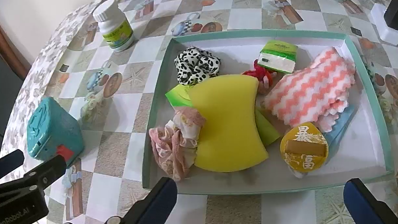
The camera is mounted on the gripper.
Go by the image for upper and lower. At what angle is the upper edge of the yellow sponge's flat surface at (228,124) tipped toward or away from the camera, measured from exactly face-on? away from the camera by 6 degrees
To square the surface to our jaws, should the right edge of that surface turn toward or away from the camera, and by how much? turn it away from the camera by 1 degree
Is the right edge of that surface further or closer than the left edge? closer
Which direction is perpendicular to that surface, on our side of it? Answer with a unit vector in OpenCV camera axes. (-0.31, -0.16, -0.94)
